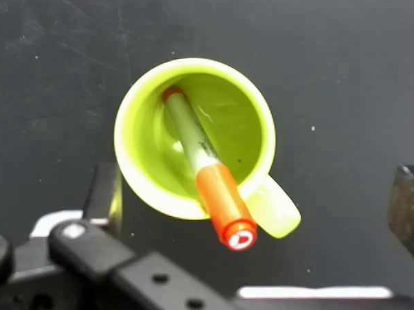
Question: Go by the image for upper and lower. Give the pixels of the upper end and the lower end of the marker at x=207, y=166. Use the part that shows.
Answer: x=170, y=87 and x=245, y=249

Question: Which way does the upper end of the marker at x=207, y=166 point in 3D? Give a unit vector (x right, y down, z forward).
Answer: [-0.27, -0.58, 0.76]

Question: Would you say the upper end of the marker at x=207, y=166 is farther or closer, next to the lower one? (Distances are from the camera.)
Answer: Farther

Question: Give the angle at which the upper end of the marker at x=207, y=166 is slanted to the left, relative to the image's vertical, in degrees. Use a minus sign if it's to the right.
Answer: 25

